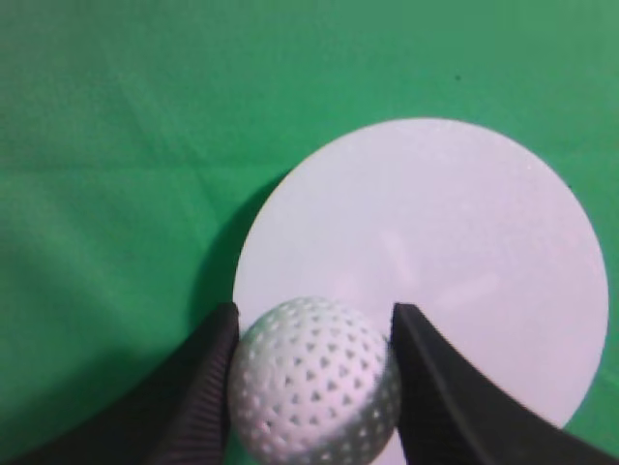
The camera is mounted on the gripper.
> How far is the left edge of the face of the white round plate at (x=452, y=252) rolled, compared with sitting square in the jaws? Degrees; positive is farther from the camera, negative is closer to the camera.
2
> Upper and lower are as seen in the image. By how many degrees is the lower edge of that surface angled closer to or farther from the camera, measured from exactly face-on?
Farther by 7°.
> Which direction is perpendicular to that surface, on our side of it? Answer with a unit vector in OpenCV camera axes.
(-0.05, 0.08, -1.00)
